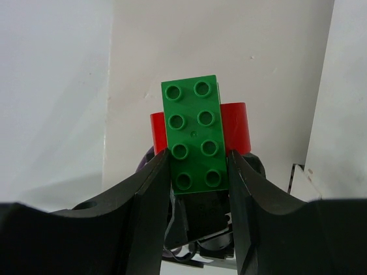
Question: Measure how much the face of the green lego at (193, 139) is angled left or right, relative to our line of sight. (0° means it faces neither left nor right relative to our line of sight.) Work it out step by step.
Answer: Normal (right, down, forward): [-0.18, 0.01, -0.98]
Result: left by 8 deg

